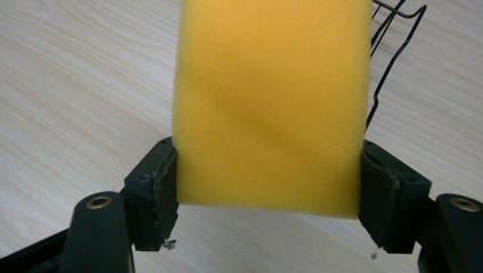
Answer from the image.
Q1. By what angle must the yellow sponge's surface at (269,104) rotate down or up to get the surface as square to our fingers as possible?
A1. Turn it down by 15 deg

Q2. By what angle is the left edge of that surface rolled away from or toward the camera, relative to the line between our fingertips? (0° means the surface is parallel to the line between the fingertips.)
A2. Away by 4 deg

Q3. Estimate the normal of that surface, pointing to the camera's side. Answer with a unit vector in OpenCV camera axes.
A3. x=-0.06, y=0.05, z=-1.00

